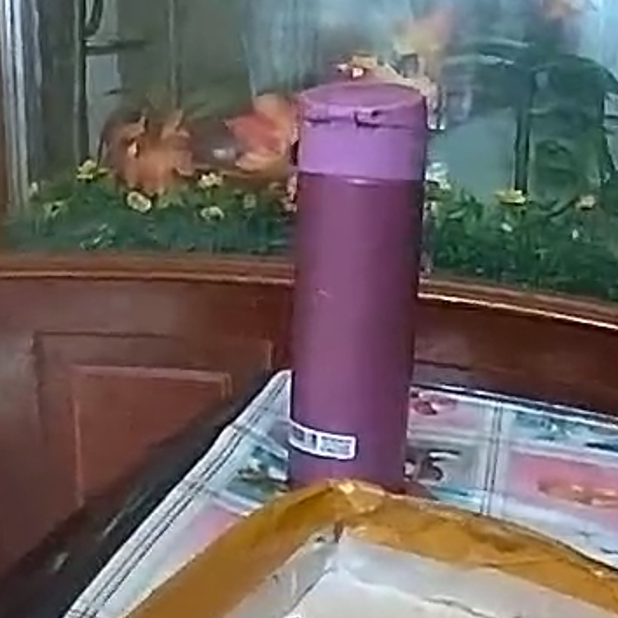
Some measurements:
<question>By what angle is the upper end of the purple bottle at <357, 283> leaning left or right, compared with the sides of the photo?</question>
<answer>Right by 2 degrees.</answer>
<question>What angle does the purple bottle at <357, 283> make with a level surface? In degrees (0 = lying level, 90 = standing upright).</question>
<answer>87 degrees.</answer>
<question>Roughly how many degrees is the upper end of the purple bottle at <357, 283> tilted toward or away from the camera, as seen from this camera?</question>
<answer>Toward by 9 degrees.</answer>
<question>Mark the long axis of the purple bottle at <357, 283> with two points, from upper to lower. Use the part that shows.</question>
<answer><363, 79> and <346, 489></answer>
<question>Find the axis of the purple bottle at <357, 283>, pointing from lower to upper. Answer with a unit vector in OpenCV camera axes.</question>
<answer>[0.04, -0.98, -0.18]</answer>
